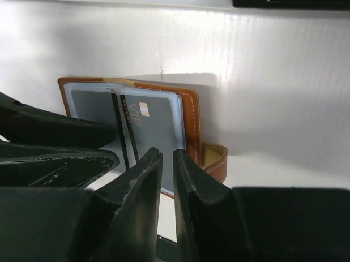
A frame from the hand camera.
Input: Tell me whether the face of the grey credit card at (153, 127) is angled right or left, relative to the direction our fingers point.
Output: Left.
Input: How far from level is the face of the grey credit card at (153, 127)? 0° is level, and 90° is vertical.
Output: 8 degrees.
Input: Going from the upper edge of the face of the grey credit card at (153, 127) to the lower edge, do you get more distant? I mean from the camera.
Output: Yes.
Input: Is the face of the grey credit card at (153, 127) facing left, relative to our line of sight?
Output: Yes.
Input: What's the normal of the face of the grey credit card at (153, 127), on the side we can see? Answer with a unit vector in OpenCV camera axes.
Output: (-0.55, 0.39, -0.73)
